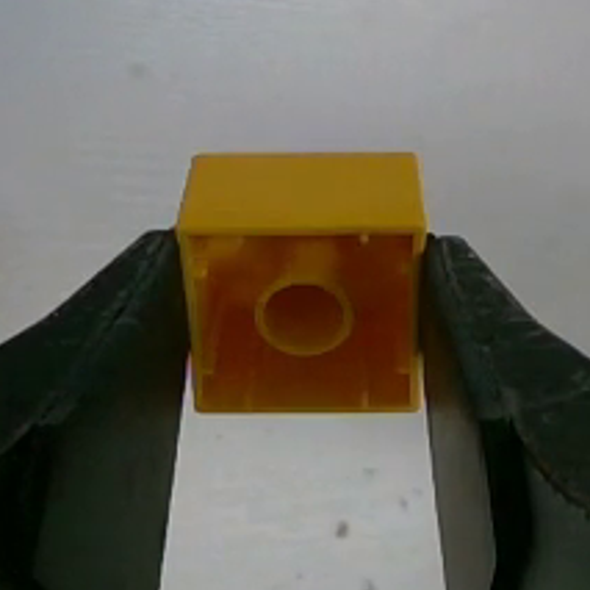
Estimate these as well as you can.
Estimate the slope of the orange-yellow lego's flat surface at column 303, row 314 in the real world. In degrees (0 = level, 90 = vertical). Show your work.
Normal (right, down, forward): [-0.03, 0.56, -0.83]
Up: [0.33, 0.21, -0.92]
Result: 29 degrees

